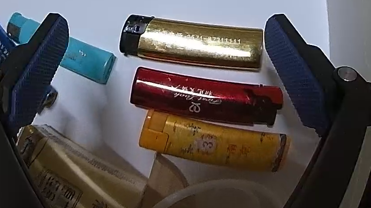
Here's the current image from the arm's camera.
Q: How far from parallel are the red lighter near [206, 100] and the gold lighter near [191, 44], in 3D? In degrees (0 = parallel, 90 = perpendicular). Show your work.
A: Ends: right [282, 107]; left [132, 85]
Axis, left to right (right, down, forward): (0.98, 0.19, -0.07)
Other ends: right [261, 50]; left [121, 33]
Other axis, left to right: (0.98, 0.16, -0.07)
Result: 2 degrees
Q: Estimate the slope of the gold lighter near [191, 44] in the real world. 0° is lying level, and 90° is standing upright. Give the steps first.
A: Ends: right [261, 50]; left [121, 33]
Axis, left to right (right, down, forward): (0.98, 0.16, -0.07)
Up: (-0.09, 0.08, -0.99)
Result: 0 degrees
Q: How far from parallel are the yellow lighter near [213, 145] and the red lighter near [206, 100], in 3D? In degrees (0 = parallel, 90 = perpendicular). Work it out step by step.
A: Ends: right [286, 156]; left [142, 125]
Axis, left to right (right, down, forward): (0.96, 0.28, -0.07)
Other ends: right [282, 107]; left [132, 85]
Other axis, left to right: (0.98, 0.19, -0.07)
Result: 5 degrees
